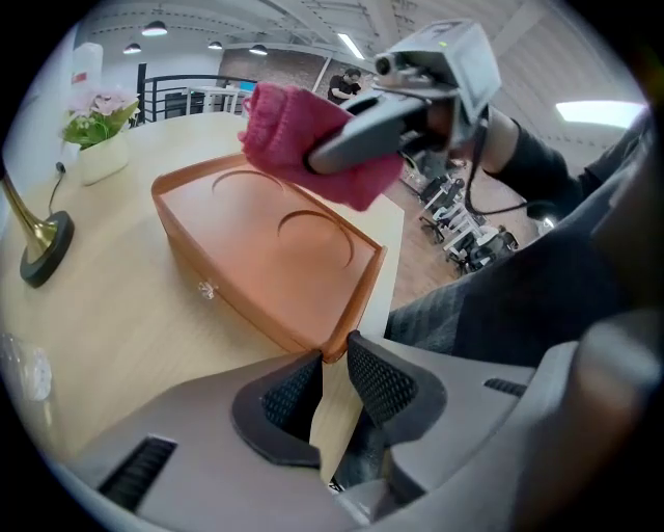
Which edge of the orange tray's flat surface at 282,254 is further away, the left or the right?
The right edge.
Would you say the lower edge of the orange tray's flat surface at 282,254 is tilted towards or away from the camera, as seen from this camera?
Towards the camera.
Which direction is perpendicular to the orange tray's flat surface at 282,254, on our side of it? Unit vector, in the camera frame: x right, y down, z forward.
(0.41, -0.52, -0.75)
